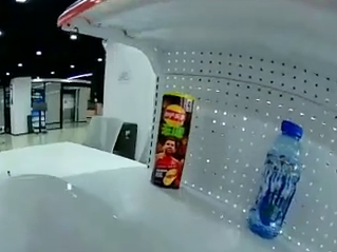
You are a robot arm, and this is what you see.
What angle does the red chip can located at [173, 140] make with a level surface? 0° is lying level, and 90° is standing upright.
88°.
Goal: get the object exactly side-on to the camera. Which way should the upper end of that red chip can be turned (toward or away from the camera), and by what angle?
Turn it away from the camera by 6°.
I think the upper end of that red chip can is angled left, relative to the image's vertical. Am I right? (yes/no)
No.
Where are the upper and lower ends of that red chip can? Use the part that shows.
[178, 93] and [164, 187]
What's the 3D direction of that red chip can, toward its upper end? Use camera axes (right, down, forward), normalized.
[0.16, -0.99, -0.04]
